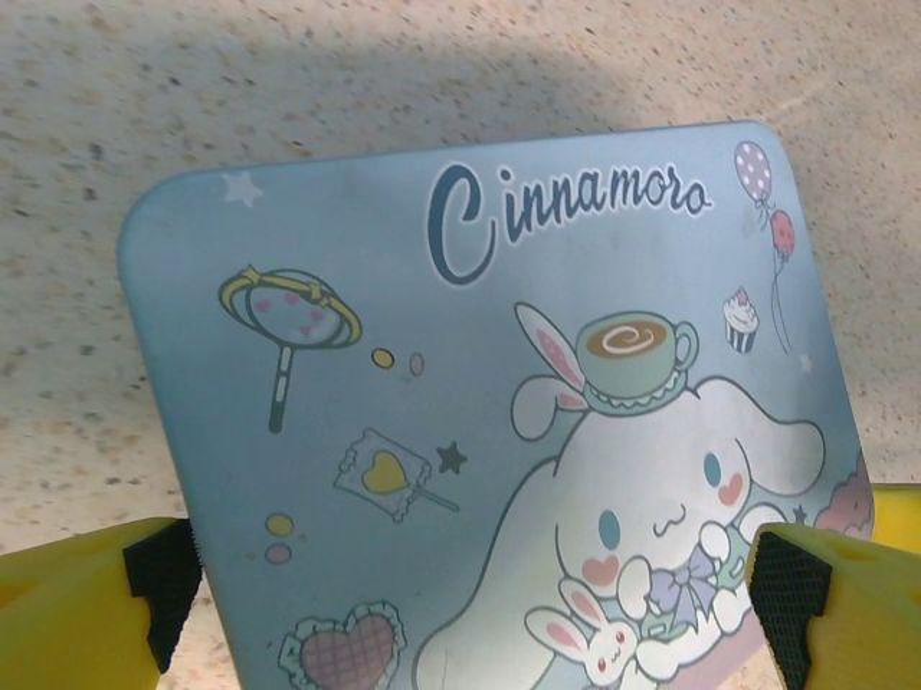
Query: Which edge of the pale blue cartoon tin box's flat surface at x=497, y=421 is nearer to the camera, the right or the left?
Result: the left edge
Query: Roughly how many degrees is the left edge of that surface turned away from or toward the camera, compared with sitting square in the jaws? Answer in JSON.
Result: {"direction": "toward", "degrees": 29}
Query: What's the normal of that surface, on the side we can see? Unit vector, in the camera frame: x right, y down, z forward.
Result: x=0.46, y=-0.11, z=-0.88
